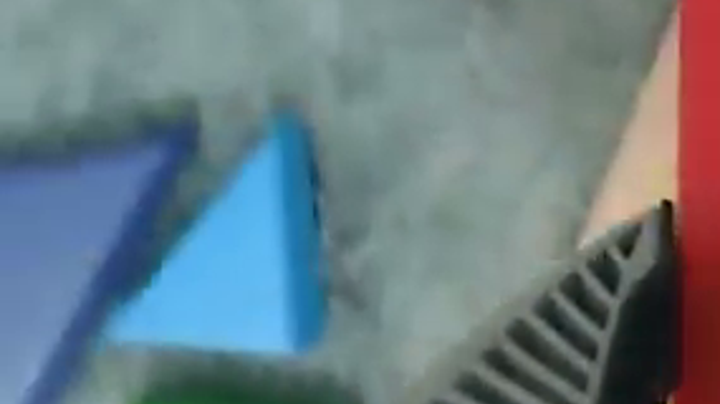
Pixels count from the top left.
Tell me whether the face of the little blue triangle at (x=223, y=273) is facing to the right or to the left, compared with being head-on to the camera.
left
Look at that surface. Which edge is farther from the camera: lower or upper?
lower
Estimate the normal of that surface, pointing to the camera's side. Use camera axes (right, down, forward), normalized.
(-0.48, 0.27, -0.83)
